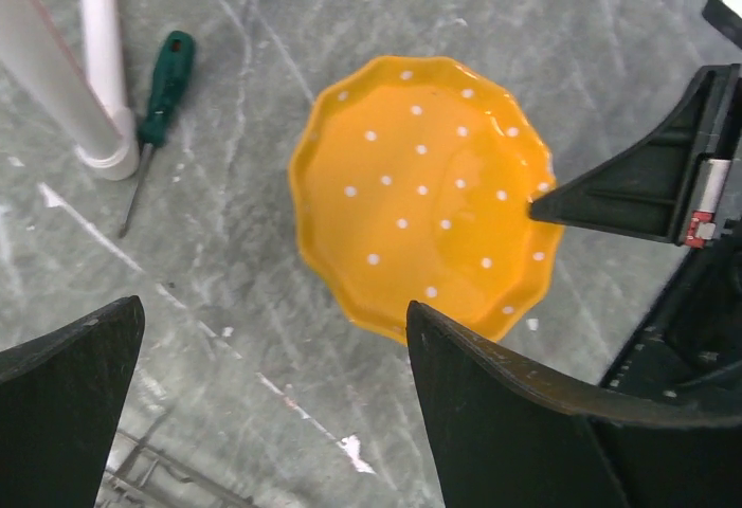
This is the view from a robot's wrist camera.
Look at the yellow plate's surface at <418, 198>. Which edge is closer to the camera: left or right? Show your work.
Normal (right, down, forward): x=0.40, y=-0.12, z=-0.91
Result: the left edge
